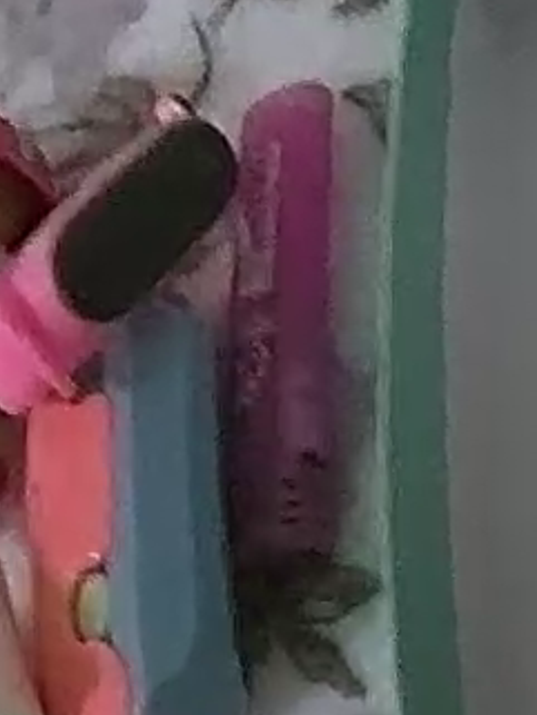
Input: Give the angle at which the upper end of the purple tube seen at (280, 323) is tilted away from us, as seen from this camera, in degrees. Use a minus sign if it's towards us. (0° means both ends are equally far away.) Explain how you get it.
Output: Ends: upper (293, 82); lower (285, 565)
Axis, lower to upper (right, down, forward): (0.01, -0.91, 0.40)
Result: 26
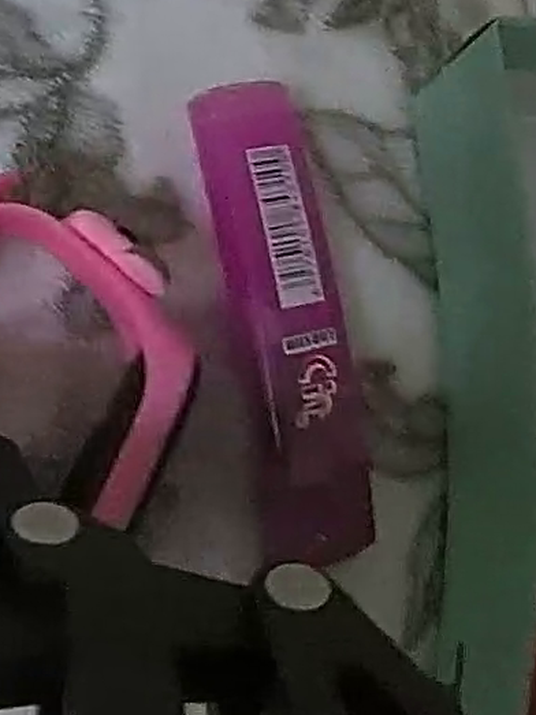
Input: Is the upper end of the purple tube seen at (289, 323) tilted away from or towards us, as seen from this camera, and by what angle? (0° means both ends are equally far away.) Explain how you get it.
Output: Ends: upper (226, 85); lower (326, 565)
Axis, lower to upper (right, down, forward): (-0.22, -0.97, 0.03)
Result: Away by 4 deg
